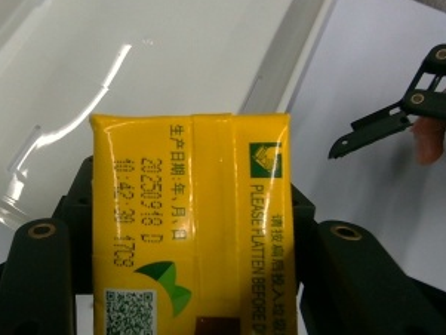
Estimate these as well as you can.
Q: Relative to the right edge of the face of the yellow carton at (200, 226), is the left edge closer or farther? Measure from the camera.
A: Closer
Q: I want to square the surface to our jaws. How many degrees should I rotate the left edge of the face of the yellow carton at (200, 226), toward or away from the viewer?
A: Turn it 1° toward the viewer
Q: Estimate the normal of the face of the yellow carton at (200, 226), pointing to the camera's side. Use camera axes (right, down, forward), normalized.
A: (0.22, -0.07, -0.97)
